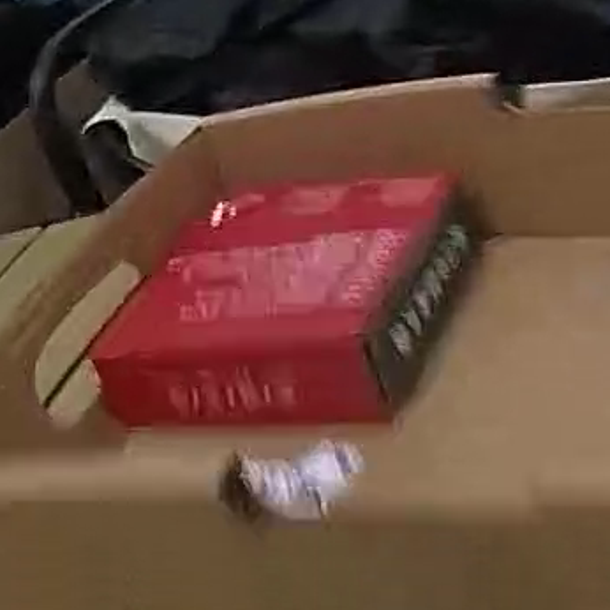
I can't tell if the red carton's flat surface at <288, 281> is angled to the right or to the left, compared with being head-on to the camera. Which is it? to the left
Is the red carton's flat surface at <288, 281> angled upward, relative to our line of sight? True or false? true
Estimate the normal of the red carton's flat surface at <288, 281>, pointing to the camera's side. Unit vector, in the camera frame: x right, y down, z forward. x=-0.33, y=-0.80, z=-0.50
